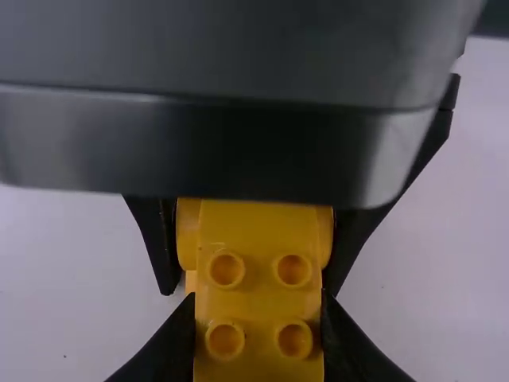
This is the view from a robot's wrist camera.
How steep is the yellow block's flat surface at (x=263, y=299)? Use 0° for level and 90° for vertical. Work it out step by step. Normal (right, down, forward): (0.04, -0.25, -0.97)
Up: (0.04, -0.21, -0.98)
Result: 2 degrees
